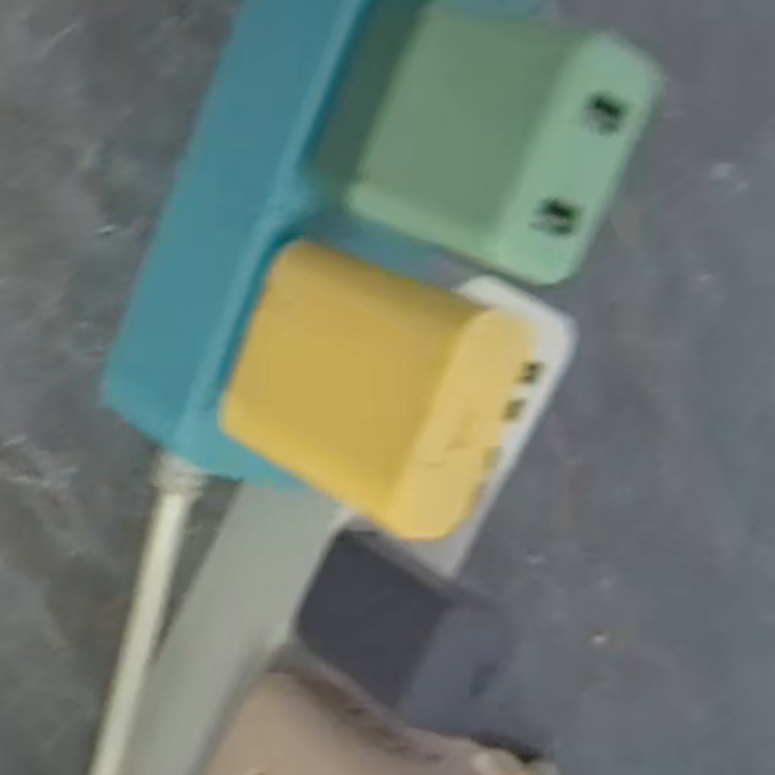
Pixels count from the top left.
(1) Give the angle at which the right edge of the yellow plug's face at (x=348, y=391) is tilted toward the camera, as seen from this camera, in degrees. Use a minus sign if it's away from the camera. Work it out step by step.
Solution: Normal (right, down, forward): (-0.51, -0.06, -0.86)
Result: 32
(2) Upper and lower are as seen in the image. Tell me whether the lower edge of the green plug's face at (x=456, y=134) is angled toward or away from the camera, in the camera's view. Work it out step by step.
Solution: Normal (right, down, forward): (-0.51, -0.13, -0.85)
Result: toward
